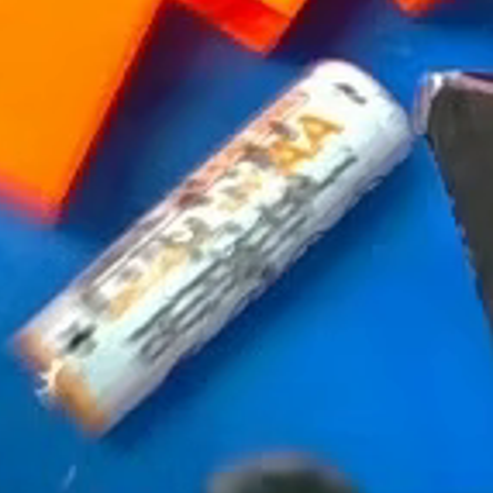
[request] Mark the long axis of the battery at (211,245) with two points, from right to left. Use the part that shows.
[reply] (381,88) and (43,398)
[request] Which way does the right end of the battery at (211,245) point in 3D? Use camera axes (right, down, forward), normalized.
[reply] (0.70, -0.66, 0.27)
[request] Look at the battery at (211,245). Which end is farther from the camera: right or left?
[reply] right
